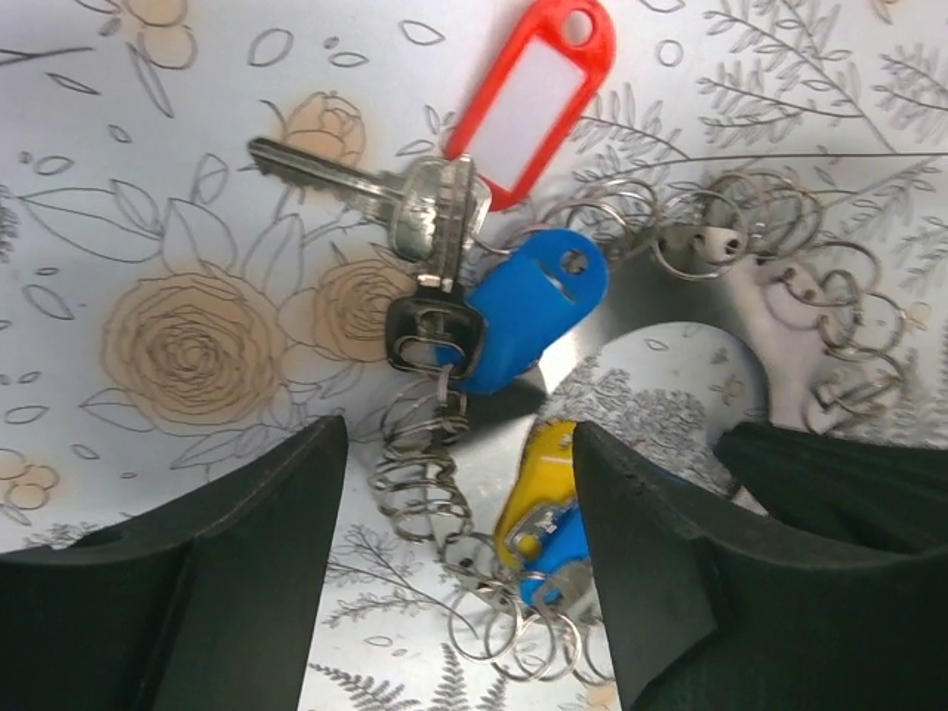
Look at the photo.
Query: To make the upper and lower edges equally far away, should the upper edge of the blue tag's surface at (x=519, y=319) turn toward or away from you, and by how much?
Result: Turn it away from me by 13 deg
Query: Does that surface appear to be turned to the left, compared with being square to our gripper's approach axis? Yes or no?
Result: Yes
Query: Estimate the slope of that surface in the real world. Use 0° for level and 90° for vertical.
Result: 28 deg
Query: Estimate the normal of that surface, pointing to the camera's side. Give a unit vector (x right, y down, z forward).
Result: x=-0.20, y=0.29, z=-0.94
